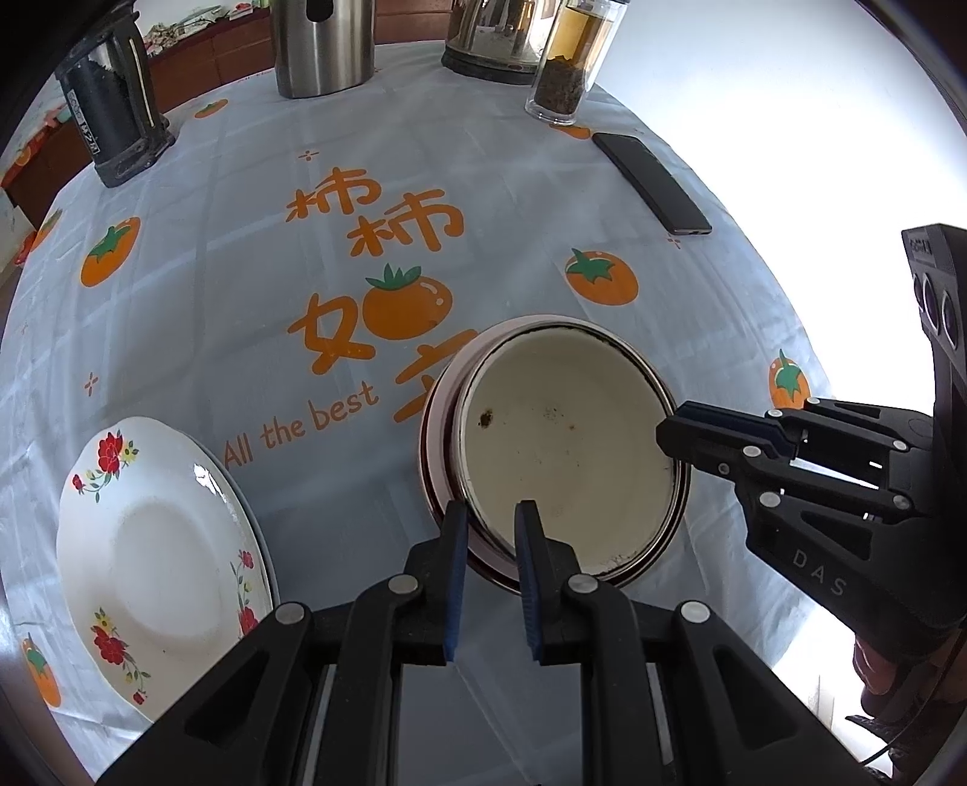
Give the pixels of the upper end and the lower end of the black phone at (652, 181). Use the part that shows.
(601, 126) and (698, 241)
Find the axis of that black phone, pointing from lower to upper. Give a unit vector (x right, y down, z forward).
(-0.38, -0.89, 0.24)
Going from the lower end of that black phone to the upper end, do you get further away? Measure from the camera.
Yes
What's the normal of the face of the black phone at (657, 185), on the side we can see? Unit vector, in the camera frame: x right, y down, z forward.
(0.16, -0.32, -0.93)
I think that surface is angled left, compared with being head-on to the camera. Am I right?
No
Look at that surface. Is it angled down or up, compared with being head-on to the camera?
Up
